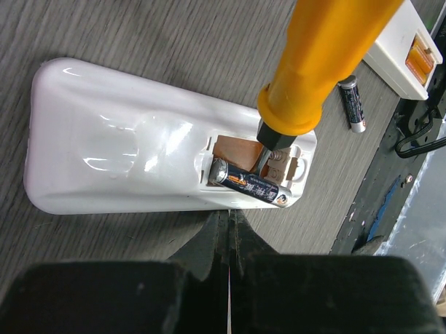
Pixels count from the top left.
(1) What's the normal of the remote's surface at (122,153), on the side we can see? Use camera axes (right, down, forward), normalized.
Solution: (0.54, 0.21, -0.82)
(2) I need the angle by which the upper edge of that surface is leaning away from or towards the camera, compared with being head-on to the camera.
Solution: 10° towards the camera
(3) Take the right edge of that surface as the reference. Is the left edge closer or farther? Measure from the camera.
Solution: closer
